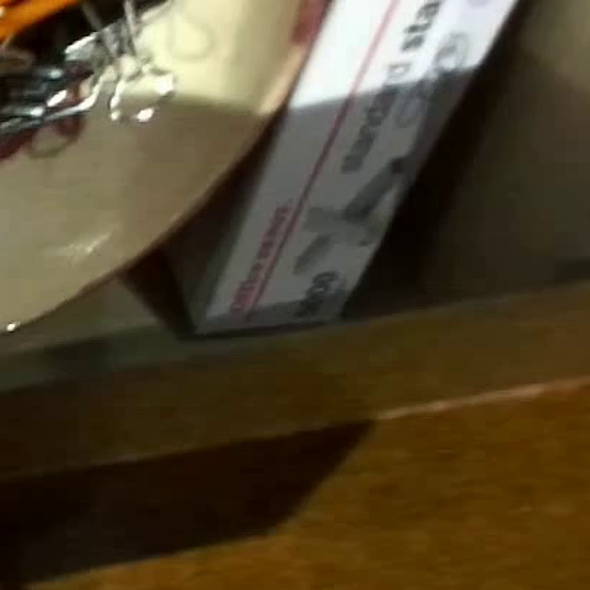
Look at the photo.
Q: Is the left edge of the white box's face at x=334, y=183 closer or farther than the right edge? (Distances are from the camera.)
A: Closer
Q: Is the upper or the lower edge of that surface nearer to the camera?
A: Upper
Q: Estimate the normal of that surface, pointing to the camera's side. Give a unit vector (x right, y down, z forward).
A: [0.32, 0.70, -0.64]
